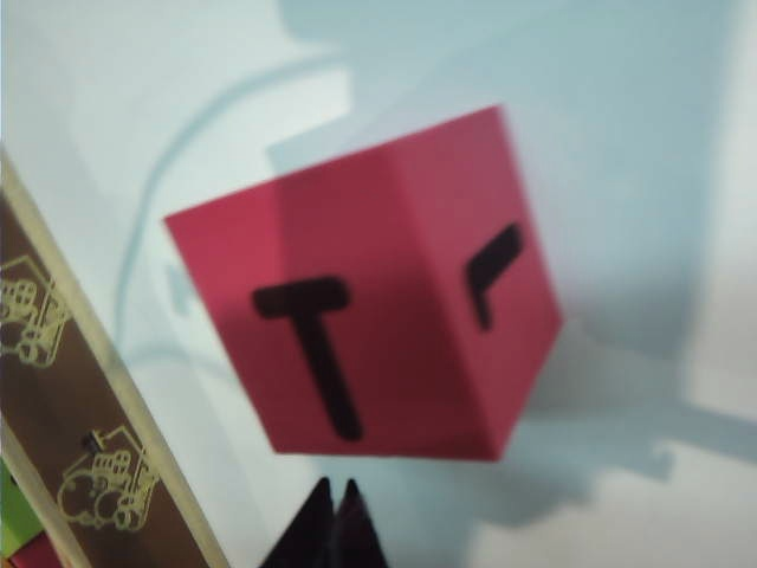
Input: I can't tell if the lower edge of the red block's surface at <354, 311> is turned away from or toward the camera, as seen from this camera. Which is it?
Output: Away from the camera
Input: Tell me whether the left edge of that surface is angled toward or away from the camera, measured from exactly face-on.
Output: Away from the camera
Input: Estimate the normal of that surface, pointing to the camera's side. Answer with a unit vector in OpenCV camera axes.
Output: (-0.44, 0.37, -0.82)
